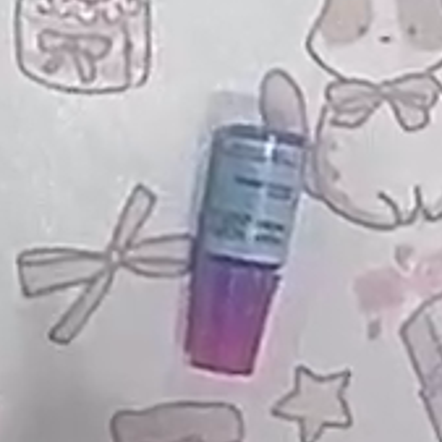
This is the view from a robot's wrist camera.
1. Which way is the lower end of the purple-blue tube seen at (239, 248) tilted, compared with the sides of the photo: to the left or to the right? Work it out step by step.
Ends: lower (217, 374); upper (260, 122)
Result: To the left.
